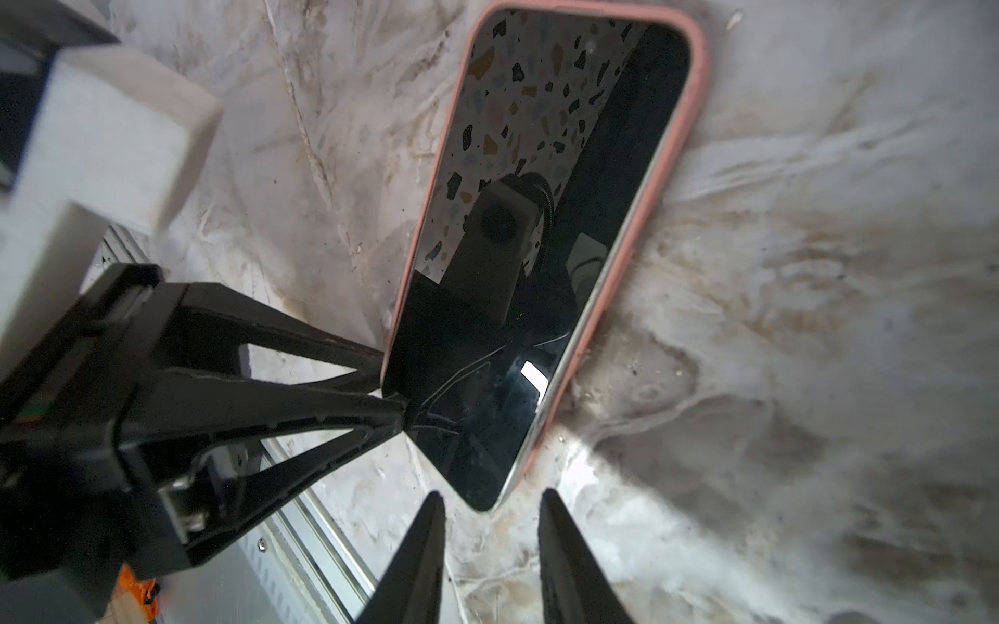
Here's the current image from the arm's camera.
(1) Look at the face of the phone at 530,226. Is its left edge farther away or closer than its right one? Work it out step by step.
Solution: Normal (right, down, forward): x=-0.53, y=0.08, z=-0.85
Result: farther away
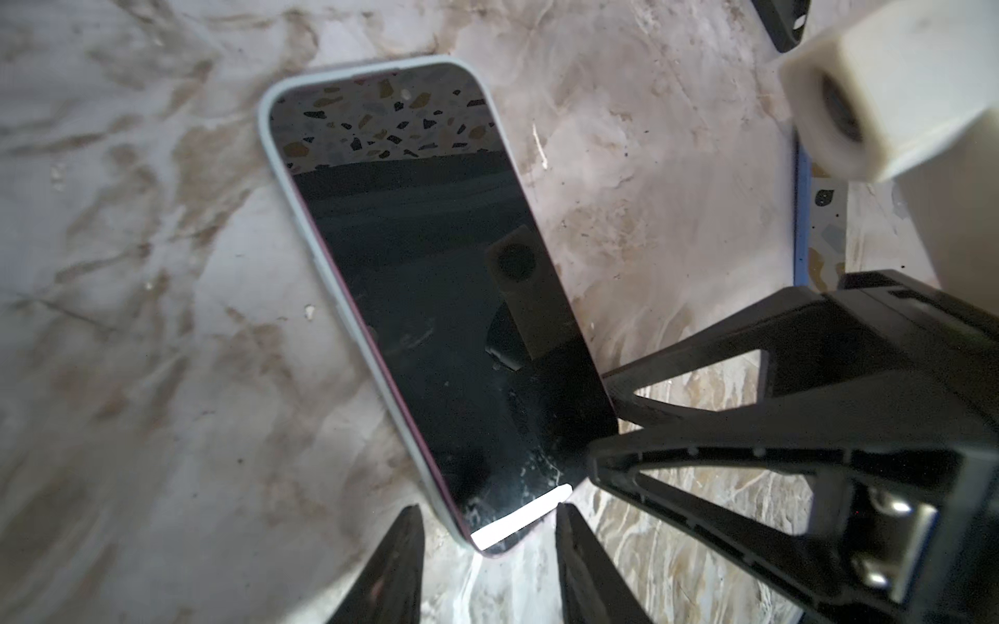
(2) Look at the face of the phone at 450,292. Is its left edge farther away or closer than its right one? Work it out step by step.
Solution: Normal (right, down, forward): x=0.47, y=-0.08, z=-0.88
Result: closer
